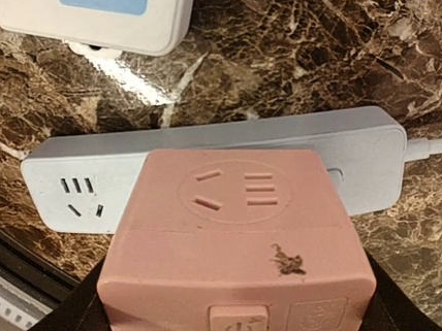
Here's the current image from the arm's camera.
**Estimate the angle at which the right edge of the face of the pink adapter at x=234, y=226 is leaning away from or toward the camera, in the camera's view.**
2 degrees away

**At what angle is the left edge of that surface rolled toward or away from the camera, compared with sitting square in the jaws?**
2 degrees toward

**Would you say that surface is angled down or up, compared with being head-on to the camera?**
up

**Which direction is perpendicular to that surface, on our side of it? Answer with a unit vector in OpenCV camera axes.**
(0.00, -0.85, -0.53)

